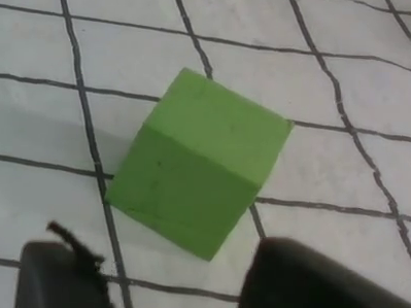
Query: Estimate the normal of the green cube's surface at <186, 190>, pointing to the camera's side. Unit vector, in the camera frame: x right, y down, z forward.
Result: [-0.30, 0.53, -0.79]
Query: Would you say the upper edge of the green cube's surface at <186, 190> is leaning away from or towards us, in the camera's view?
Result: Towards
